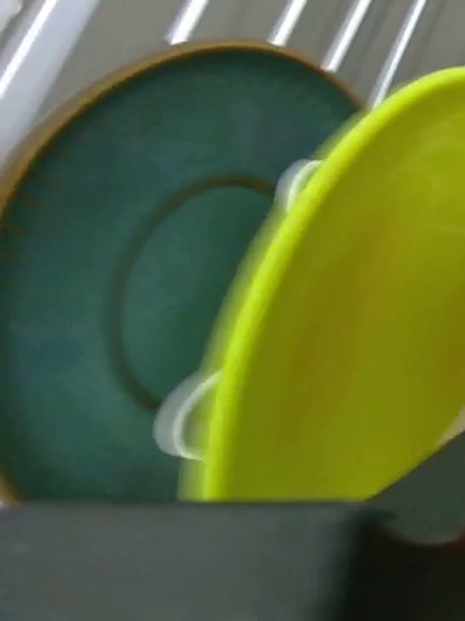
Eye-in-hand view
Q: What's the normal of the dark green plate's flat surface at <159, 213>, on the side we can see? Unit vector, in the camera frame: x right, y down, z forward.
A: (0.58, 0.16, -0.80)
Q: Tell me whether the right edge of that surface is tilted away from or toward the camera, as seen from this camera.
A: away
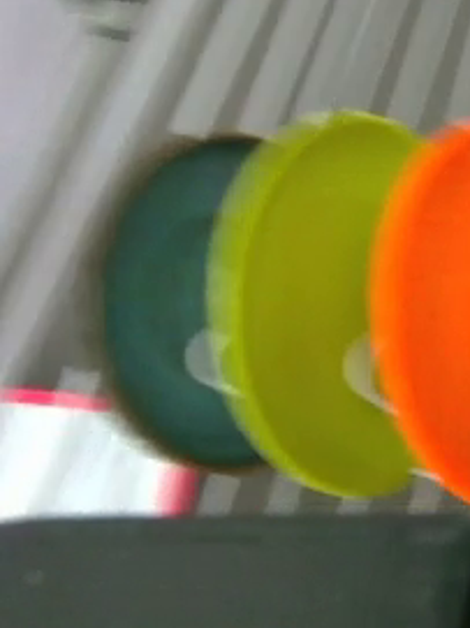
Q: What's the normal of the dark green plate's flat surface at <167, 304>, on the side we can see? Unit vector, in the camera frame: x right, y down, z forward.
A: (0.62, -0.12, -0.77)
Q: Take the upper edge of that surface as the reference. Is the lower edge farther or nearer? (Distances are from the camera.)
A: nearer
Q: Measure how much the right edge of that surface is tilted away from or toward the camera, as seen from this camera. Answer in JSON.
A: {"direction": "away", "degrees": 36}
